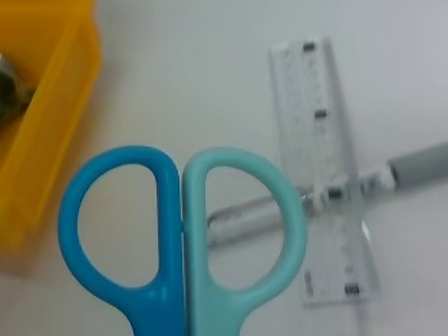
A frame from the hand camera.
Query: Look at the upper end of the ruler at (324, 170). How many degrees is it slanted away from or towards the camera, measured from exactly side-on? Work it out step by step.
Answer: Ends: upper (295, 42); lower (354, 303)
Axis, lower to upper (right, down, forward): (-0.07, -0.70, 0.71)
Result: 45 deg away from the camera
